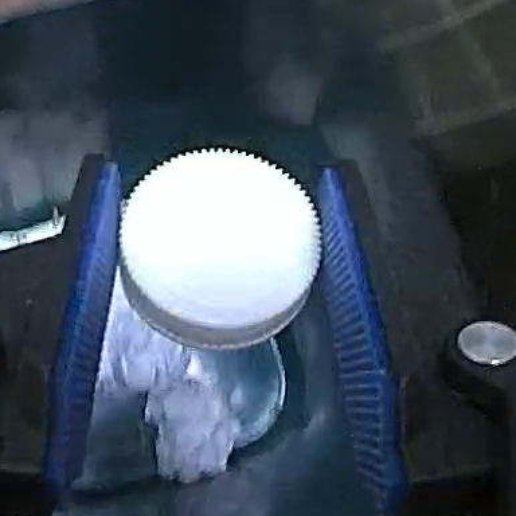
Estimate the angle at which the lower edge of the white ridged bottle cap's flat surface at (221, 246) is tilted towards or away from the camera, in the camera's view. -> Towards by 5°.
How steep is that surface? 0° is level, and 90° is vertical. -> 9°.
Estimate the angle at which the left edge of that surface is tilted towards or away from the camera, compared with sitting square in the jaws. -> Away by 3°.
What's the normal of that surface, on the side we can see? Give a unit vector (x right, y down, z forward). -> (0.02, -0.08, -1.00)
